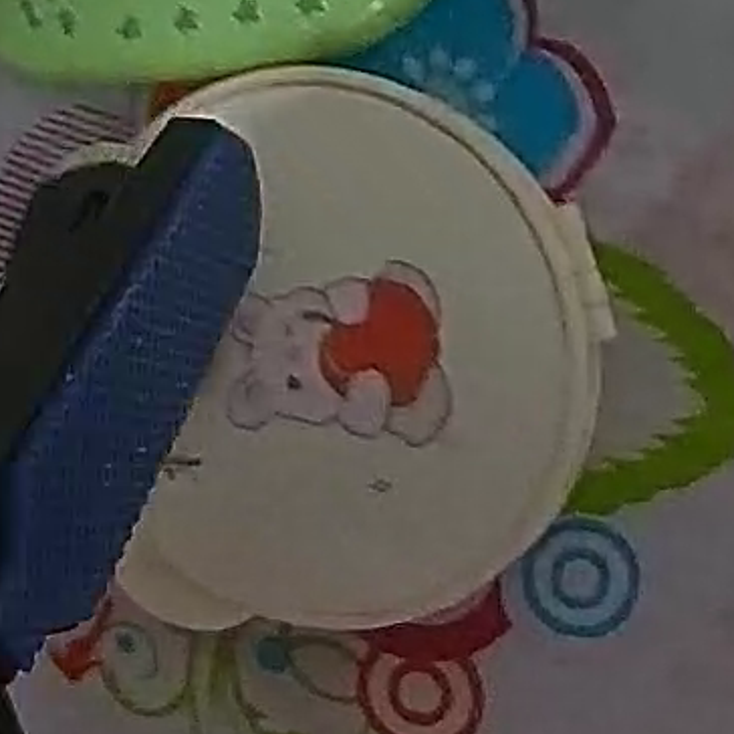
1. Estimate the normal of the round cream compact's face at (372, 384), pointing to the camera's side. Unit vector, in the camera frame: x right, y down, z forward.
x=-0.38, y=0.07, z=-0.92
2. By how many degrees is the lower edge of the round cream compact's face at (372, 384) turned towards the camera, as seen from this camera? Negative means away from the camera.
-5
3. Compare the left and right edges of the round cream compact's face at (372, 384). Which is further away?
Left.
